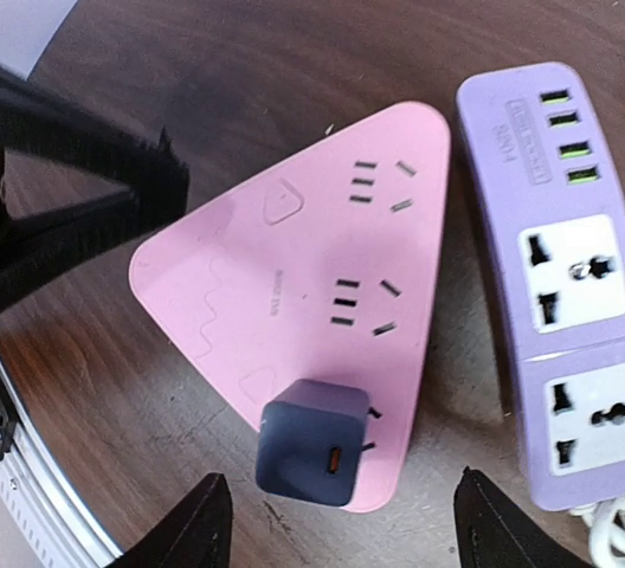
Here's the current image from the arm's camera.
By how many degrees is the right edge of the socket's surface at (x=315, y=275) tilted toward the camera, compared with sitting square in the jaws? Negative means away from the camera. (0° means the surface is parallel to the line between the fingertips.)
6

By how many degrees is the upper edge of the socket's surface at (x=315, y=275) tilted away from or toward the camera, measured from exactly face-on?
Away from the camera by 5°.

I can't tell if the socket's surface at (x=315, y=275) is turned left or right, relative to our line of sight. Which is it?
Left.

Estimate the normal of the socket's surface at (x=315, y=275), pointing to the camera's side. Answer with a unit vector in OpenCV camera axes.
[-0.18, -0.06, -0.98]

